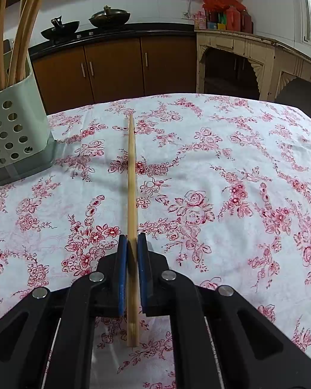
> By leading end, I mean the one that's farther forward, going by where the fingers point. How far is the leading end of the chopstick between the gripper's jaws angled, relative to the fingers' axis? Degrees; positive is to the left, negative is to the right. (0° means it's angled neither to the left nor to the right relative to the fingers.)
1
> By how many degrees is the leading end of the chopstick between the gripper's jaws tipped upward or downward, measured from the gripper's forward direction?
36 deg upward
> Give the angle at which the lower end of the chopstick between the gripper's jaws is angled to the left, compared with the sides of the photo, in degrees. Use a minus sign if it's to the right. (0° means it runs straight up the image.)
-1
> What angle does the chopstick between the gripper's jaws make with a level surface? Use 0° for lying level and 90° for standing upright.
2 deg
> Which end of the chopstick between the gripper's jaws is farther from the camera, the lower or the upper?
the upper end
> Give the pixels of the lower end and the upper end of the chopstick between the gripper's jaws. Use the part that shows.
(133,346) and (131,114)
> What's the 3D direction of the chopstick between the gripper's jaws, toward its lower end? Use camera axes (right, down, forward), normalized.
x=0.09, y=0.78, z=-0.62
